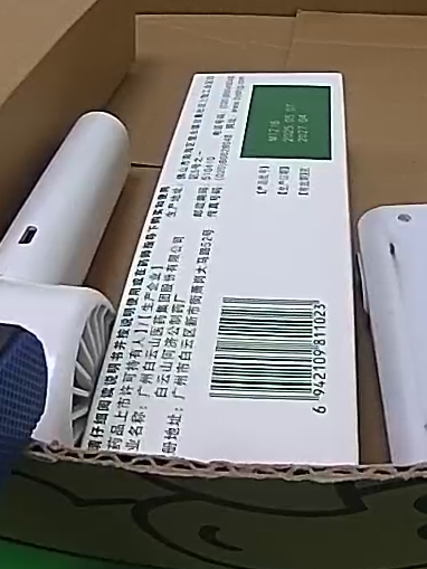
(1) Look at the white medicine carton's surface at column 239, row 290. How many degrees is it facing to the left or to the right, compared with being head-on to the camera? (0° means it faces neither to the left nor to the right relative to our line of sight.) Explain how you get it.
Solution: Normal (right, down, forward): (-0.09, -0.70, -0.71)
Result: to the left by 6 deg
